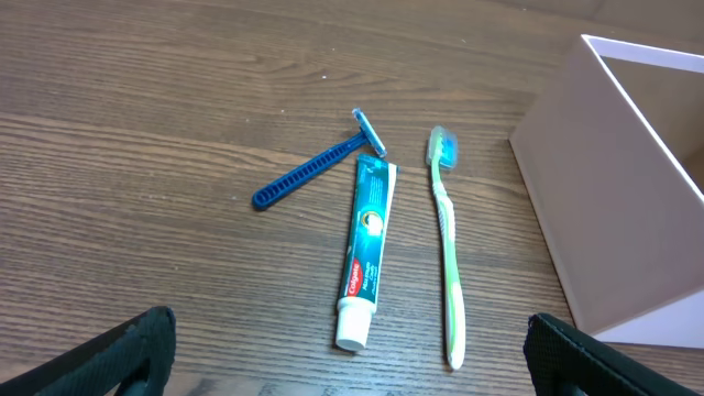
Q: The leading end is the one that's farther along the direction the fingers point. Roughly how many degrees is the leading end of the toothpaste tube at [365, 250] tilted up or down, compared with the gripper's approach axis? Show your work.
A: Ends: upper [379, 156]; lower [350, 350]
Axis, lower to upper (right, down, forward): [0.15, -0.73, 0.66]
Fingers: [0.01, -0.43, 0.90]
Result: Up by 22 degrees
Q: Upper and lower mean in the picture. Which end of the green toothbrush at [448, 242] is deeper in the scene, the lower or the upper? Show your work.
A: Ends: upper [435, 126]; lower [461, 369]
Axis, lower to upper (right, down, forward): [0.07, -0.78, 0.62]
Result: The upper end
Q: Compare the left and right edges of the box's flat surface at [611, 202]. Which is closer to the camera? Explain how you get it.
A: Normal (right, down, forward): [-0.99, -0.13, -0.11]
Result: The right edge
